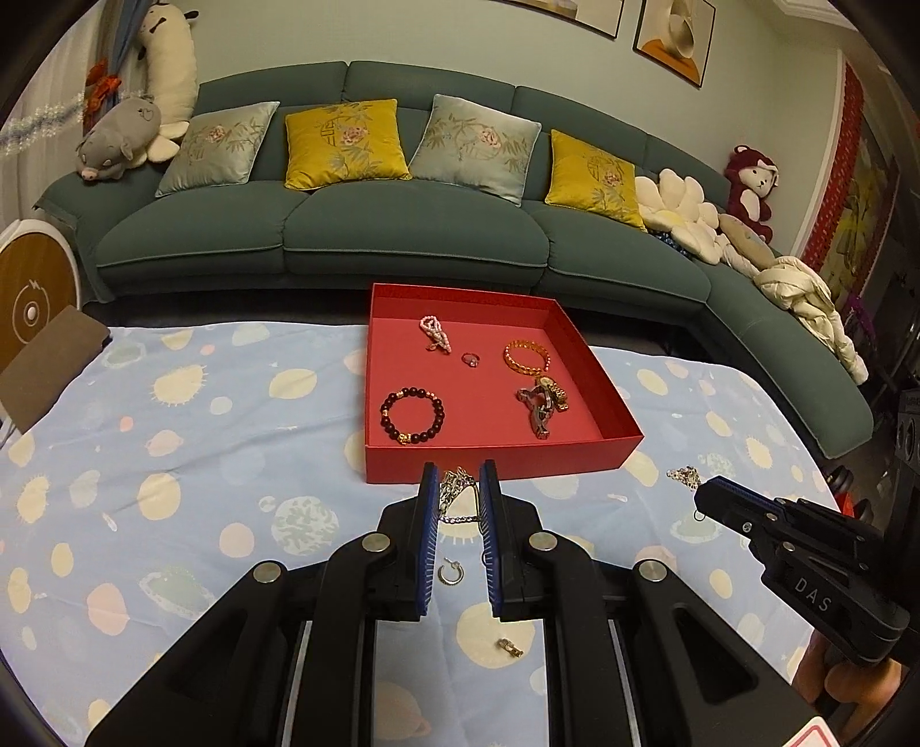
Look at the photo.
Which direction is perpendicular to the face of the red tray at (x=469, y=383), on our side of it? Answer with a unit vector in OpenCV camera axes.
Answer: x=0.18, y=-0.74, z=-0.64
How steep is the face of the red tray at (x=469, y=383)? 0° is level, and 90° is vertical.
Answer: 0 deg
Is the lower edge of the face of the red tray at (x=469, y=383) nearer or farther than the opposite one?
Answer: Nearer
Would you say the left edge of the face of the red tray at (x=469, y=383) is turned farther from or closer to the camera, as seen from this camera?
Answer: Closer
